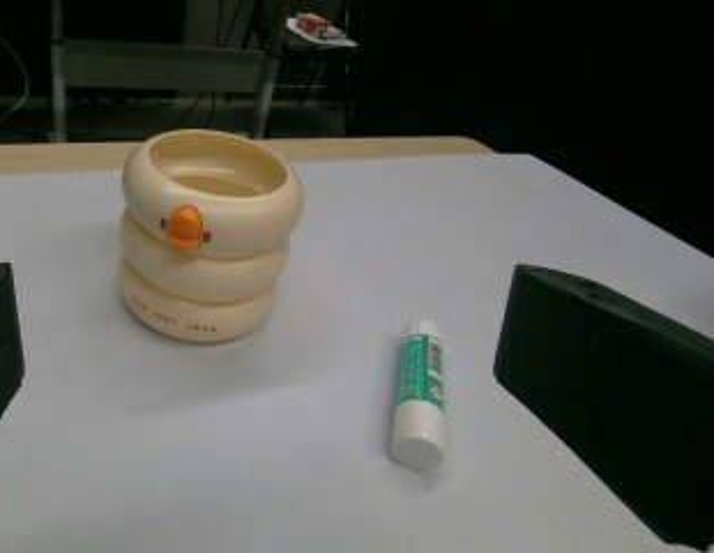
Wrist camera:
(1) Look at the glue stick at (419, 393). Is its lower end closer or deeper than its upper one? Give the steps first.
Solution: Ends: lower (418, 469); upper (420, 321)
Axis, upper to lower (right, down, forward): x=-0.10, y=0.61, z=-0.79
Result: Closer
